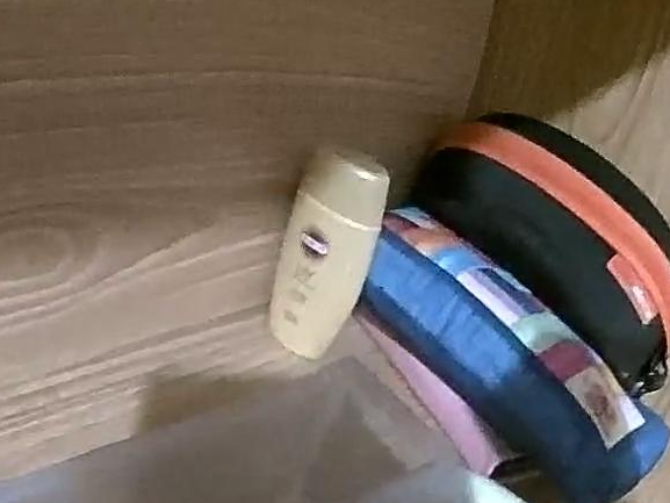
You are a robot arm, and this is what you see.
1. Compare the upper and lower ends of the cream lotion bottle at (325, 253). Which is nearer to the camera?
the upper end
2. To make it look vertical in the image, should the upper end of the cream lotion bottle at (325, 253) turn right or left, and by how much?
turn it 16° left
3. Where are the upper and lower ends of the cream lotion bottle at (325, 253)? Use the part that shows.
(352, 151) and (295, 354)
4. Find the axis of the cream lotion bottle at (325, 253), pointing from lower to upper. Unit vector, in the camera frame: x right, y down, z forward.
[0.27, -0.87, -0.42]
